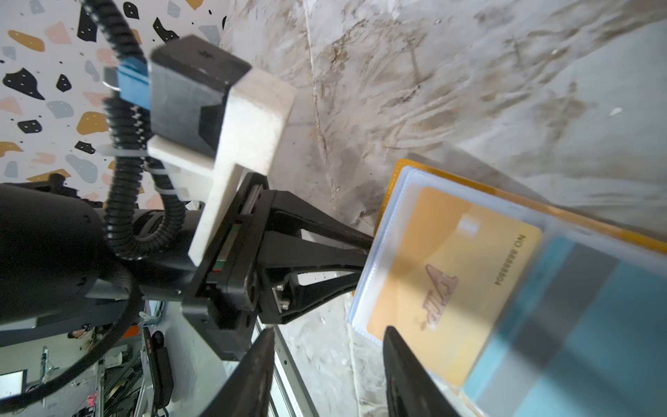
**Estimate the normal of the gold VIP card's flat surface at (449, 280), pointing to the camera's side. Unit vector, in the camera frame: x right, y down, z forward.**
[-0.38, 0.08, -0.92]

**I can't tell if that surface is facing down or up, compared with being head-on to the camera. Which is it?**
Down.

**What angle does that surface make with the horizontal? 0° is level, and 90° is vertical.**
22°.

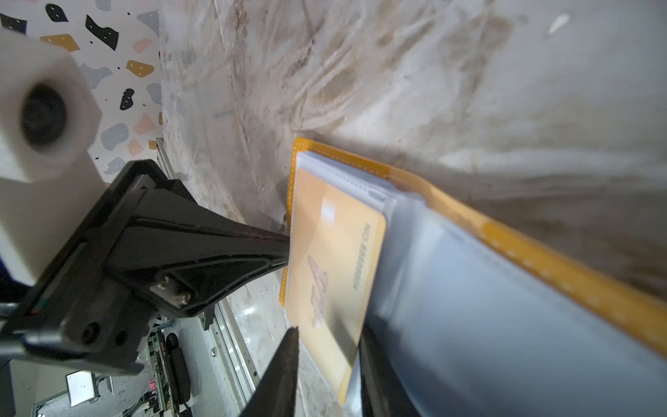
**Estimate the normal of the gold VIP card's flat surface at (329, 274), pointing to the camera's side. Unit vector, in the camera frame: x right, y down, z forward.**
[-0.78, 0.10, -0.61]

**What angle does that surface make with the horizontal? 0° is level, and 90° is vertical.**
5°.

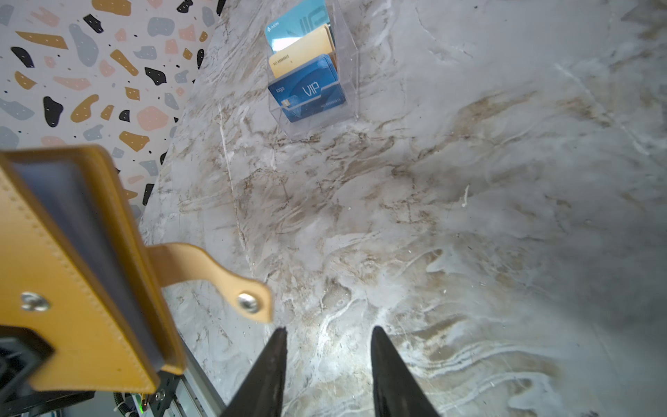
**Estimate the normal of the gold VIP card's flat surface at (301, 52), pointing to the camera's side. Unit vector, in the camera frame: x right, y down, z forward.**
[-0.45, 0.30, -0.84]

